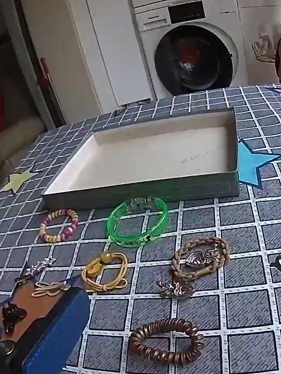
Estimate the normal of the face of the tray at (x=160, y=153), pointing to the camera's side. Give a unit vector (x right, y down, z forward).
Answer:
[-0.32, -0.78, -0.54]
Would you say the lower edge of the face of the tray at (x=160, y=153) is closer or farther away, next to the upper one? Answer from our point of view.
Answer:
closer
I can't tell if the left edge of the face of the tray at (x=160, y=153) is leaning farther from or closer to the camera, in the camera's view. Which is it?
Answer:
farther
